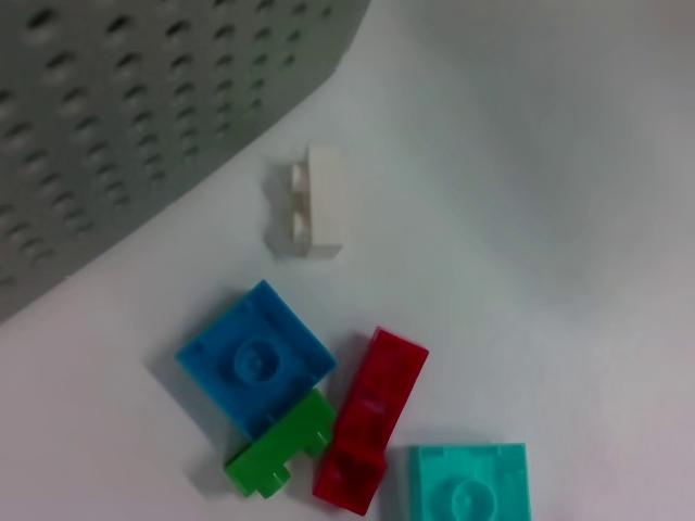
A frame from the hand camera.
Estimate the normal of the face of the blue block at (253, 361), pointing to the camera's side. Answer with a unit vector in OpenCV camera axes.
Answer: (0.18, -0.25, -0.95)
